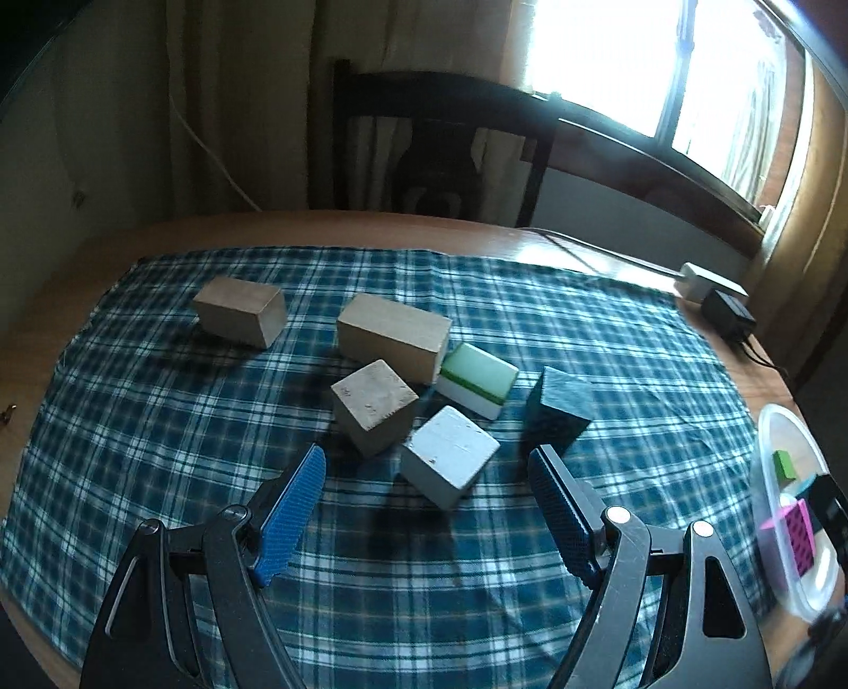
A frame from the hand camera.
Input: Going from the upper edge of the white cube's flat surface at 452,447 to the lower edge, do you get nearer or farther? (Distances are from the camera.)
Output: Nearer.
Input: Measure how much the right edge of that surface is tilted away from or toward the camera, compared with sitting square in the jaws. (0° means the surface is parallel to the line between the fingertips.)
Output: Away by 6°.
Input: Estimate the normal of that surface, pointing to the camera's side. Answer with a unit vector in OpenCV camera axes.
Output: (0.11, -0.72, -0.69)
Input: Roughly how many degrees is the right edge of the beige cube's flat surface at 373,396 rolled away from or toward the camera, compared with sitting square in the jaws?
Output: Away by 4°.
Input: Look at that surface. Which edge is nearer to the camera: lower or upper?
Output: Lower.
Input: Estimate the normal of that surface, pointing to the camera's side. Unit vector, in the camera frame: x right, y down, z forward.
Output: (0.09, -0.70, -0.71)
